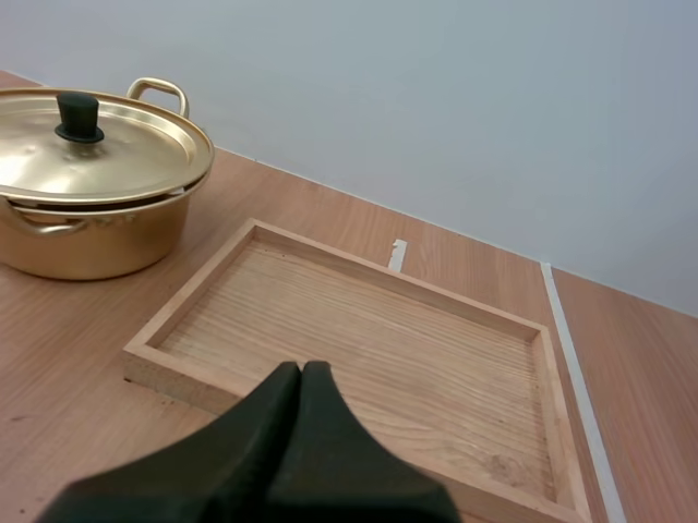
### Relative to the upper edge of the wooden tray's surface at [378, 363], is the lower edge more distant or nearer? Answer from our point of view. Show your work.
Normal (right, down, forward): [0.25, -0.77, -0.58]
Result: nearer

